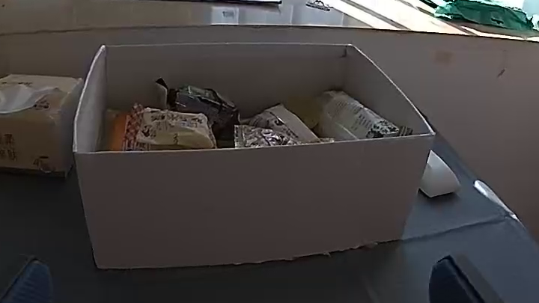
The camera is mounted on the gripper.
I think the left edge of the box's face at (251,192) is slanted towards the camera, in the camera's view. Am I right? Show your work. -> Normal (right, down, forward): x=0.23, y=0.55, z=-0.80
Result: yes
